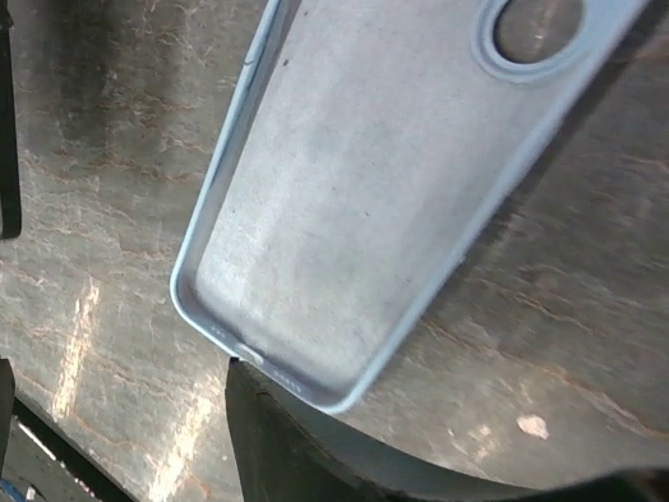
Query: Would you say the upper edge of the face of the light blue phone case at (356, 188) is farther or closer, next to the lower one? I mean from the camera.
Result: Closer
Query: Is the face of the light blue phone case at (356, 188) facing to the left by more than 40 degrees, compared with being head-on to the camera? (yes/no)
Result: No
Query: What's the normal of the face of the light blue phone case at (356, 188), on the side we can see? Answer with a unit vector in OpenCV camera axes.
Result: (-0.34, 0.25, -0.91)
